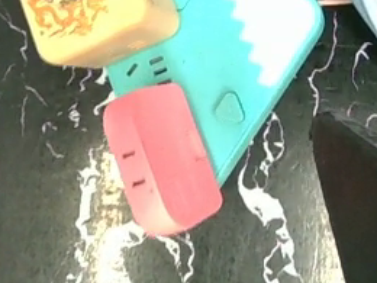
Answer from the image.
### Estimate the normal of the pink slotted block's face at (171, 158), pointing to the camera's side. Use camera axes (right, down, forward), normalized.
[0.83, -0.25, -0.50]

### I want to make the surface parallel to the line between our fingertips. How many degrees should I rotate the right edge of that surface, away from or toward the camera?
turn it 53 deg toward the camera

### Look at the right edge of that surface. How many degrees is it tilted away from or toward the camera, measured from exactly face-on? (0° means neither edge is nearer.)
57 deg away

